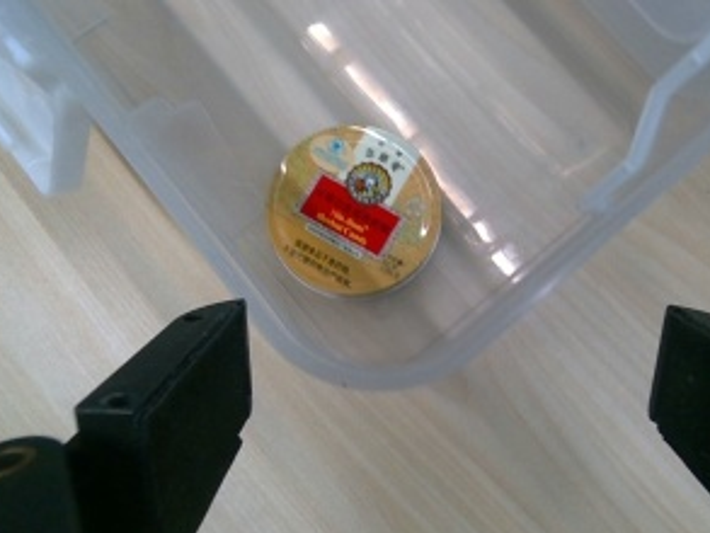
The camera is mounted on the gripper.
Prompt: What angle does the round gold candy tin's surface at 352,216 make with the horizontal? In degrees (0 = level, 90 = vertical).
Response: 1°

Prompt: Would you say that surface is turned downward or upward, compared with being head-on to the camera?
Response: Up

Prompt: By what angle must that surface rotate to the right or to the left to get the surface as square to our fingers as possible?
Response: Turn it left by 2°

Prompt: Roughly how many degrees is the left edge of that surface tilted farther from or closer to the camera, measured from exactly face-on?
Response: Farther by 2°

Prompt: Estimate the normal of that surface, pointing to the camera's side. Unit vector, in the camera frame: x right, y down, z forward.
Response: (-0.04, -0.19, -0.98)

